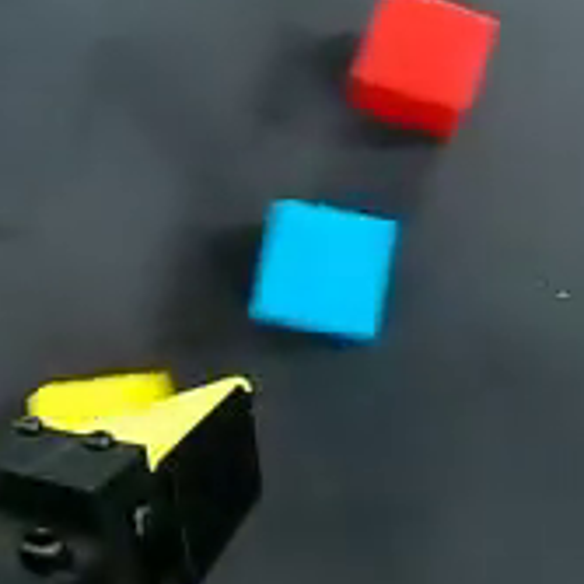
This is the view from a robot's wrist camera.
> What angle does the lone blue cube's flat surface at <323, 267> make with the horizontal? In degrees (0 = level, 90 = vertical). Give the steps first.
Normal (right, down, forward): [-0.05, -0.12, -0.99]
Up: [-0.09, -0.12, -0.99]
Result: 2 deg
